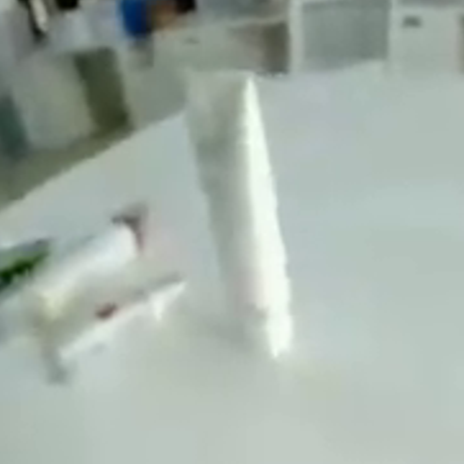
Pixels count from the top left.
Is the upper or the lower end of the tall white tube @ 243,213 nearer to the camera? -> the upper end
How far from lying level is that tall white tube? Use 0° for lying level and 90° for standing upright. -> 88 degrees
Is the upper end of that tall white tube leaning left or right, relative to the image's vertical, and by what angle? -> left by 11 degrees
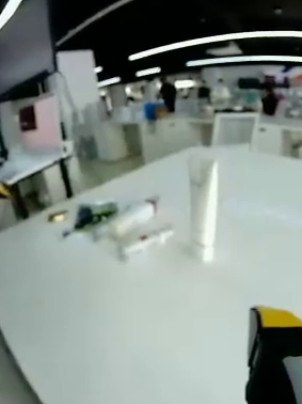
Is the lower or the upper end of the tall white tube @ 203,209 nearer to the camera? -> the upper end
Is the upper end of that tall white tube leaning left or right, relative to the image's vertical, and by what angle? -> right by 1 degree
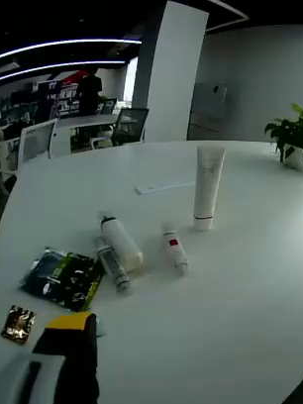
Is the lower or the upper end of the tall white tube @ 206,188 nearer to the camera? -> the upper end
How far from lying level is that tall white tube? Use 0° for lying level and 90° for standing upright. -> 87 degrees
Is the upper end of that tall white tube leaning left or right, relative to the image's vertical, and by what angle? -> right by 7 degrees
